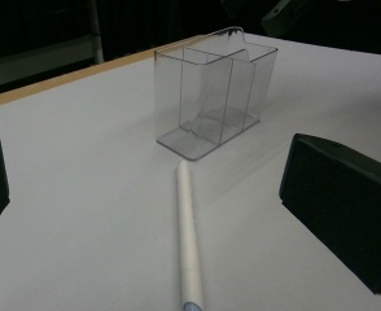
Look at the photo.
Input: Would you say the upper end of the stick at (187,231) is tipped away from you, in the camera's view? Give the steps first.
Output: Ends: upper (182,161); lower (192,310)
Axis, lower to upper (right, down, forward): x=-0.06, y=-0.60, z=0.80
Result: yep
